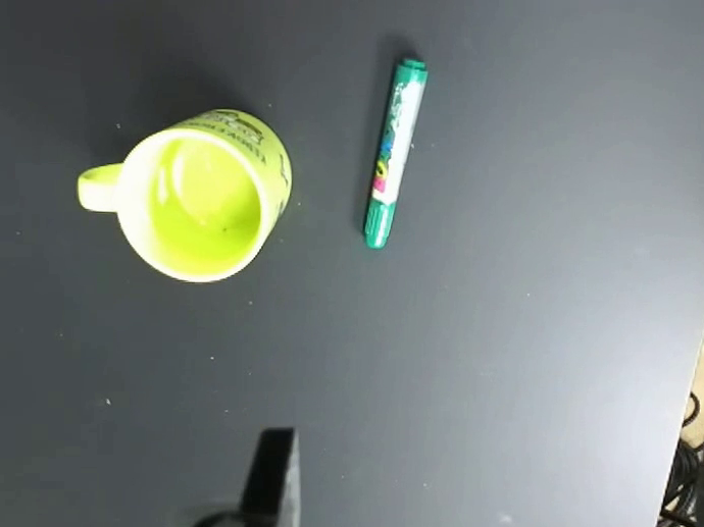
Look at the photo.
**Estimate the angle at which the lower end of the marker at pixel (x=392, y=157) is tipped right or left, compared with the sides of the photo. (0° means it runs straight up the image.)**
11 degrees left

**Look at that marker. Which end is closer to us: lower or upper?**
upper

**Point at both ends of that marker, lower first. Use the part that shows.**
(x=374, y=248) and (x=412, y=58)

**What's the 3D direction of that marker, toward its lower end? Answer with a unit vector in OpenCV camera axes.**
x=-0.18, y=0.92, z=0.34

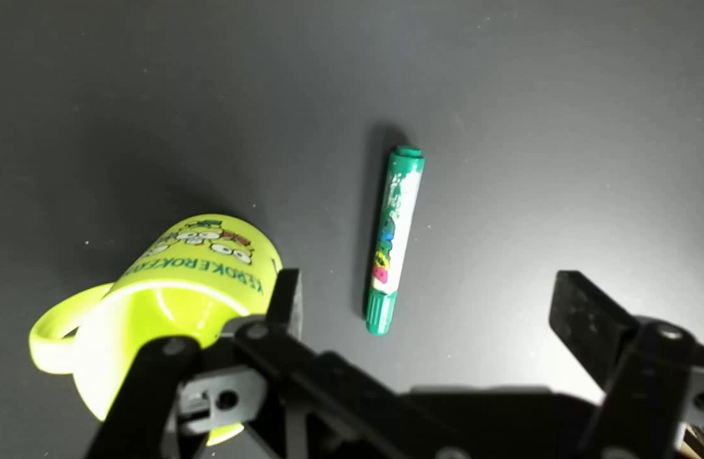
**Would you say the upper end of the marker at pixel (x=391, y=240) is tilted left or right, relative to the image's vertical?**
right

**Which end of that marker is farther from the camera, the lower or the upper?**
lower

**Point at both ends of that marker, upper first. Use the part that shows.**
(x=408, y=146) and (x=374, y=335)

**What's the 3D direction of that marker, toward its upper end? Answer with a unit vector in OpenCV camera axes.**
x=0.14, y=-0.94, z=-0.32

